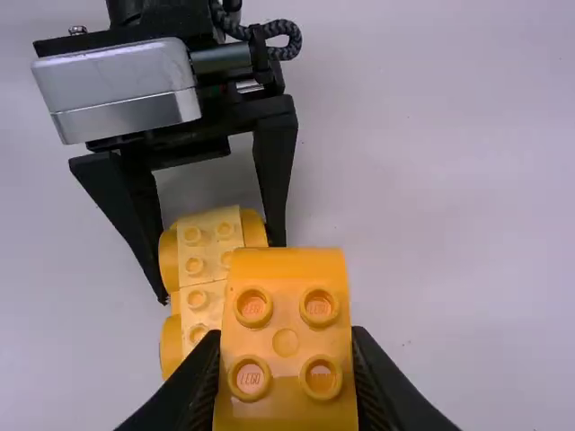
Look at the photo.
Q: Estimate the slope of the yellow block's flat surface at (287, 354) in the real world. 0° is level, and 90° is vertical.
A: 2°
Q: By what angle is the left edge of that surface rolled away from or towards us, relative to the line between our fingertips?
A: Towards by 1°
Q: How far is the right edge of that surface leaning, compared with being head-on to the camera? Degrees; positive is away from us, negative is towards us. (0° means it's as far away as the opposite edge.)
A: 0
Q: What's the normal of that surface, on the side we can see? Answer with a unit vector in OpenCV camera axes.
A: x=0.00, y=-0.48, z=-0.88
